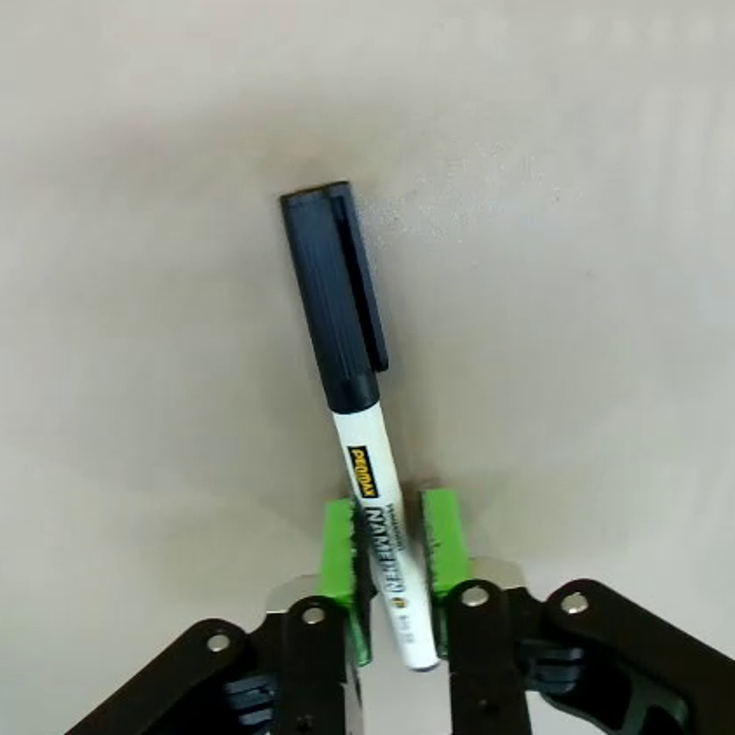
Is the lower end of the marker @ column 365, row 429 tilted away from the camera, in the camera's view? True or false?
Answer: true
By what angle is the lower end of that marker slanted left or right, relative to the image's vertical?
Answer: 13 degrees right
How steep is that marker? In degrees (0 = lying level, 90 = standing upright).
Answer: 5 degrees
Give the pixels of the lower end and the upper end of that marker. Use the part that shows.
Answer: column 419, row 670 and column 312, row 188
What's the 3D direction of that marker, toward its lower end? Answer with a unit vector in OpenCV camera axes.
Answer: (0.20, 0.95, 0.24)
